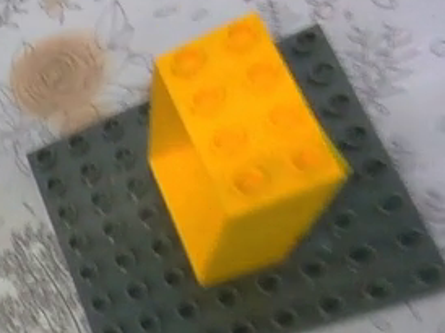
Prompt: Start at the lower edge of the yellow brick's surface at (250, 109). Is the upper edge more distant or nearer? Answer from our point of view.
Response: More distant.

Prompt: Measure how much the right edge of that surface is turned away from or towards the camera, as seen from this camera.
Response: 3 deg away from the camera.

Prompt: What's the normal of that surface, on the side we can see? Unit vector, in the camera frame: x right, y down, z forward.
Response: (0.04, -0.36, -0.93)

